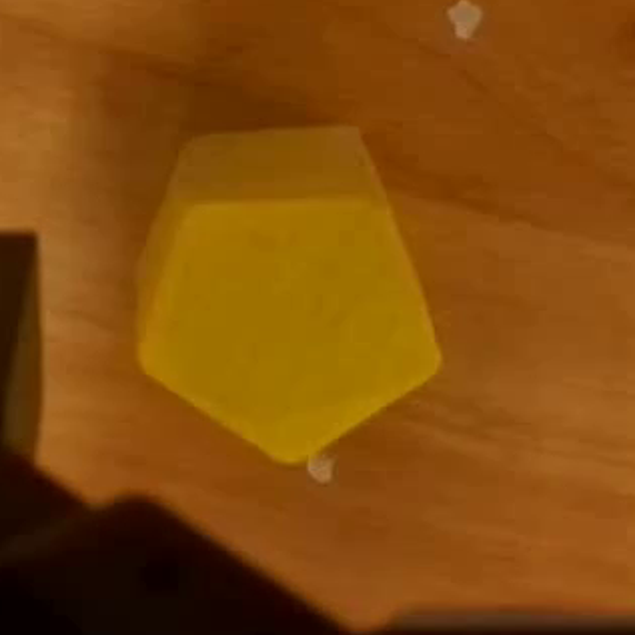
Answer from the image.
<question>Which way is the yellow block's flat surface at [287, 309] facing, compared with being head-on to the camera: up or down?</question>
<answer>Down</answer>
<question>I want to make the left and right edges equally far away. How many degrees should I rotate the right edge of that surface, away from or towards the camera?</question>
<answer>Turn it 3° towards the camera</answer>
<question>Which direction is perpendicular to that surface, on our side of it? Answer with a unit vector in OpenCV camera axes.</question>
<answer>x=0.06, y=0.21, z=-0.98</answer>
